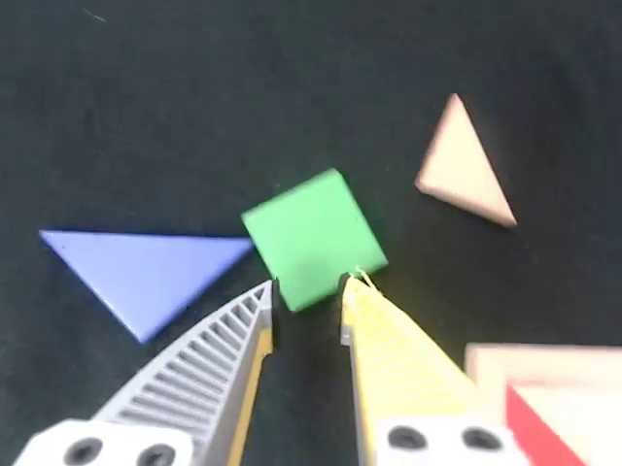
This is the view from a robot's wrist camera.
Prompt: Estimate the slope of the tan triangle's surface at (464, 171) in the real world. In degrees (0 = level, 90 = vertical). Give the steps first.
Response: Normal (right, down, forward): (0.10, -0.10, -0.99)
Up: (0.08, -0.12, -0.99)
Result: 1 deg.

